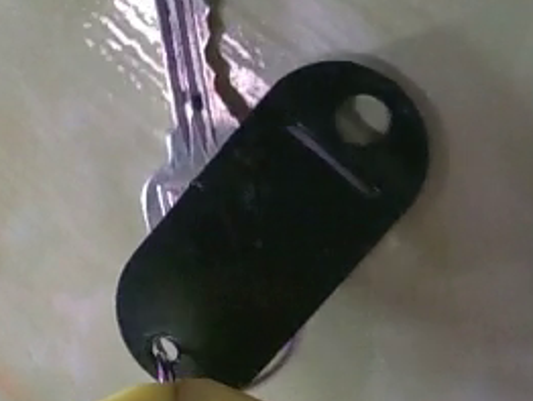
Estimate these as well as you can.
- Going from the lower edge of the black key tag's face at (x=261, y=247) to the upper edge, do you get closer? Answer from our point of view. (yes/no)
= Yes
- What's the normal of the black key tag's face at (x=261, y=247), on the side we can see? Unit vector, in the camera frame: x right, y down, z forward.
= (-0.18, 0.26, -0.95)
